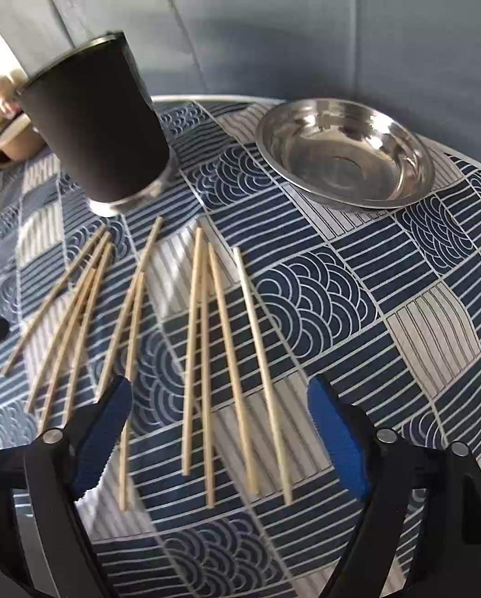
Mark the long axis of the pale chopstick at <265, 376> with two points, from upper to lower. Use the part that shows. <236, 246> and <289, 504>
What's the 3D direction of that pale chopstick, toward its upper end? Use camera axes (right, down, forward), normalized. [-0.20, -0.90, 0.38]
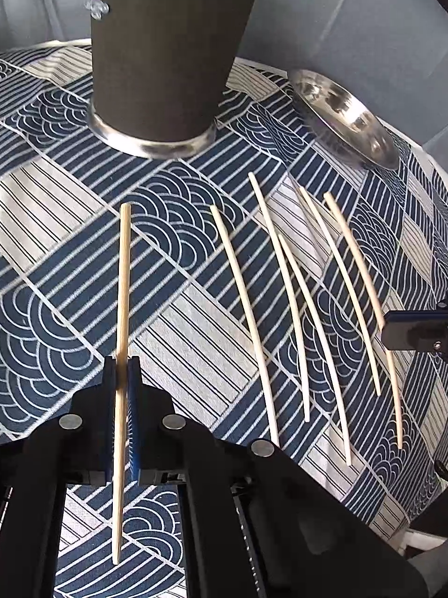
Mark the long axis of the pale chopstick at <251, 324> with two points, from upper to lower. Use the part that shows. <212, 205> and <275, 446>
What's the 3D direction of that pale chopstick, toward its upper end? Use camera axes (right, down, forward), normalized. [-0.28, -0.95, 0.15]
